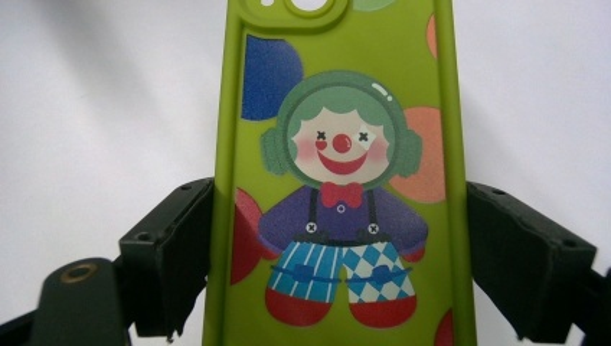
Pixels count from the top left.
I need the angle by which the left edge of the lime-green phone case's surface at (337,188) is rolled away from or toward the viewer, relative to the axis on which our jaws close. Away by 1 deg
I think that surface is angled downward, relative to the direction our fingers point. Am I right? Nope
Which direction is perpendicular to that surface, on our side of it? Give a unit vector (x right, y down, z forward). (0.00, -0.18, -0.98)
